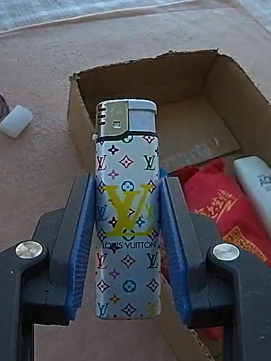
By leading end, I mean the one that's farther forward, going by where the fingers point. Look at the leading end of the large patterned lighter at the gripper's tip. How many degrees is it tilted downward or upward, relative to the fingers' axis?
up by 55 degrees

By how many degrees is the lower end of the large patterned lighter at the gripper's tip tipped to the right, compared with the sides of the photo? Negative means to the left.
1

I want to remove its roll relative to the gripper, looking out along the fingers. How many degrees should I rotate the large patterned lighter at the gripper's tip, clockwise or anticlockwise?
turn it clockwise by 1 degree

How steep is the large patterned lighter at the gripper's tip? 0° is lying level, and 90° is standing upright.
23 degrees

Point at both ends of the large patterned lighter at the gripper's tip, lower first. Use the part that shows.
[130, 318] and [126, 99]

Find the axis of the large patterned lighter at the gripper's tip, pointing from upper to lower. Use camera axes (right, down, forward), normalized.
x=0.02, y=1.00, z=-0.09

